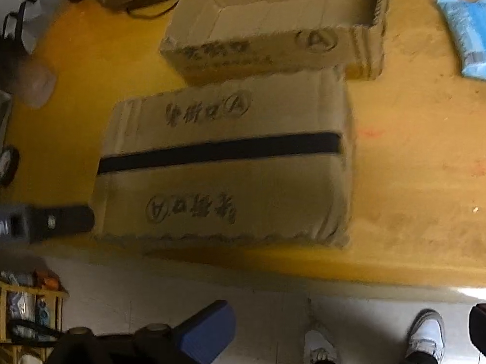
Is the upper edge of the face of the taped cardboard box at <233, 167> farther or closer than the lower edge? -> Farther
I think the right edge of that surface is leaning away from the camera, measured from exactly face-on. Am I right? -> No
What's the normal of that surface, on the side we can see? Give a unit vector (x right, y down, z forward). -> [-0.40, -0.30, -0.87]
